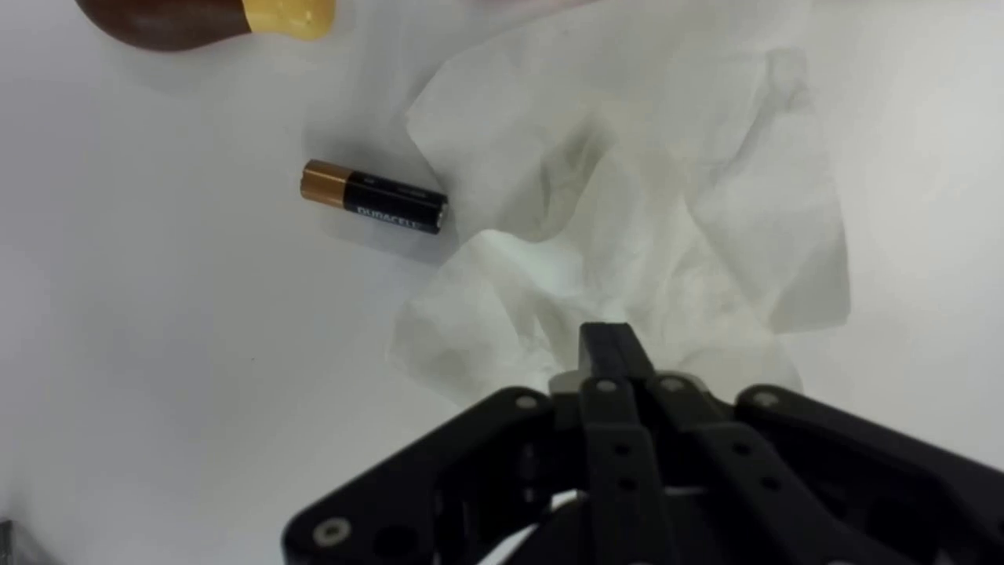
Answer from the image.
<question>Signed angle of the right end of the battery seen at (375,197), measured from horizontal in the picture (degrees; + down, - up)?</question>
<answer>17</answer>
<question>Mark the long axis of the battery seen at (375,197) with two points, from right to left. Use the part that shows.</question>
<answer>(444,219) and (301,175)</answer>
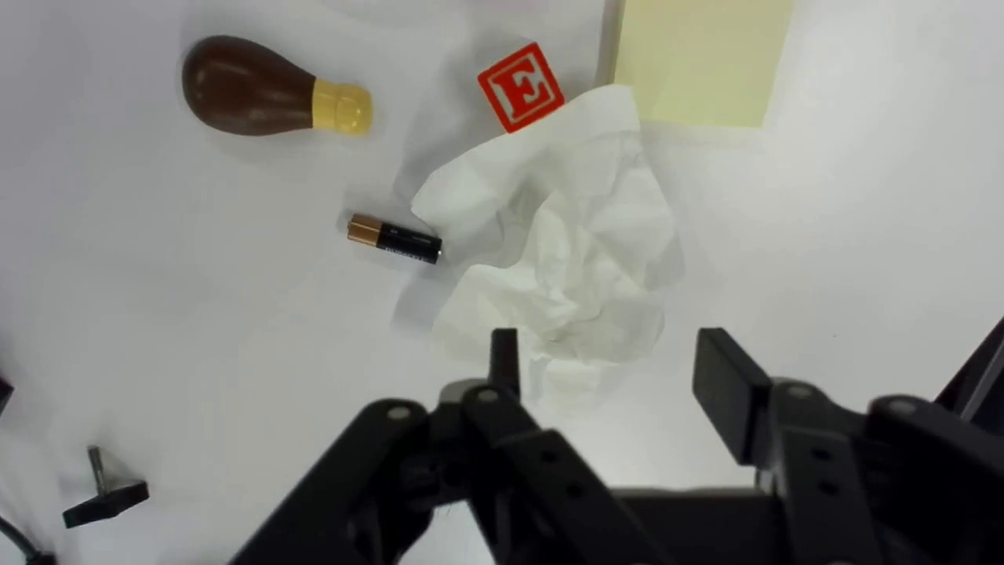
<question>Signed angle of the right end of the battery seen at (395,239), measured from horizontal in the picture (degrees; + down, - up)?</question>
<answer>17</answer>
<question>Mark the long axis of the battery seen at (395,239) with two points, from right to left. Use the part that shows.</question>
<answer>(441,253) and (347,224)</answer>
